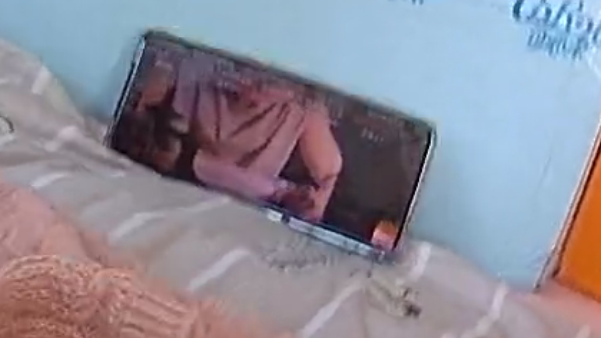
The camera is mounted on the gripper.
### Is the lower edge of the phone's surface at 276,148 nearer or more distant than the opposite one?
nearer

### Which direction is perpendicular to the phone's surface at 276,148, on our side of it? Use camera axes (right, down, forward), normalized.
x=-0.01, y=-0.22, z=-0.97

